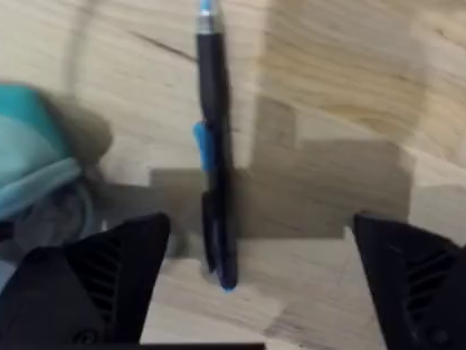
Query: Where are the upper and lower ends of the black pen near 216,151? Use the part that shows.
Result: 210,0 and 222,290
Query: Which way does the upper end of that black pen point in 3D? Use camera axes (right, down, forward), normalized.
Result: (-0.02, -0.91, -0.41)
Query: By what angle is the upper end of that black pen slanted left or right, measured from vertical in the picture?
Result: left by 2 degrees
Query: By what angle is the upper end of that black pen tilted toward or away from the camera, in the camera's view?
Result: toward by 24 degrees
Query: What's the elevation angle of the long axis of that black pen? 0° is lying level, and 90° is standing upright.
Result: 0 degrees
